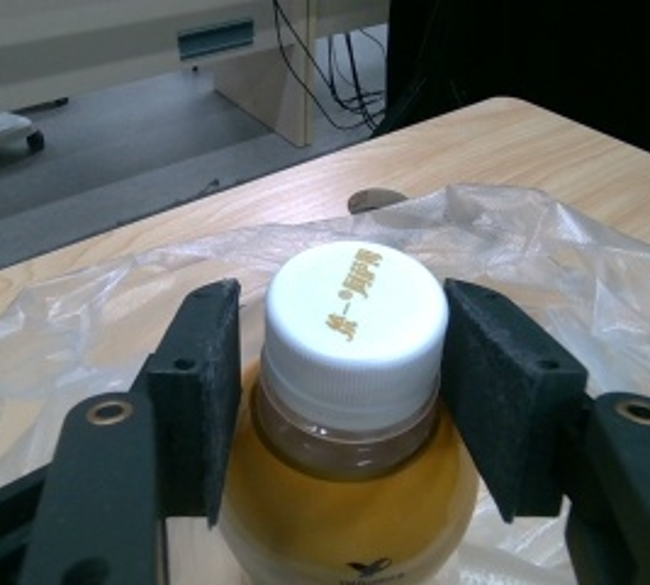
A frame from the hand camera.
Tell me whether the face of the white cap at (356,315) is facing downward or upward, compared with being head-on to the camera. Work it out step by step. Normal (right, down, forward): [0.14, -0.66, -0.74]
Result: Upward.
